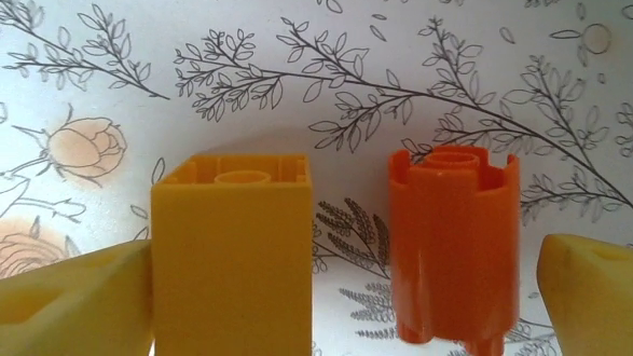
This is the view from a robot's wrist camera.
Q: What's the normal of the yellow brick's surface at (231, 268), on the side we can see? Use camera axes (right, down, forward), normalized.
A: [0.04, 0.20, -0.98]
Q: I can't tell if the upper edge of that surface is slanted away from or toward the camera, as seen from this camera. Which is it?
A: Toward the camera
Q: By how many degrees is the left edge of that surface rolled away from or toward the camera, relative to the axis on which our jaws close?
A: Toward the camera by 6 deg
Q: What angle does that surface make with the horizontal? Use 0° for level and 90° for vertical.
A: 2 deg
